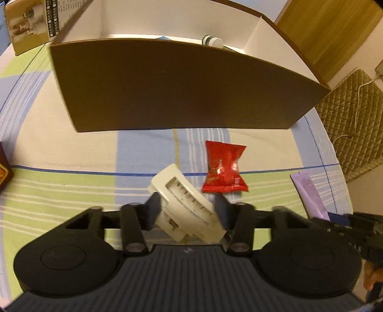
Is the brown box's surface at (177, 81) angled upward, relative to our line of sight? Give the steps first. Normal (right, down, forward): [0.20, 0.91, -0.37]
Result: Nope.
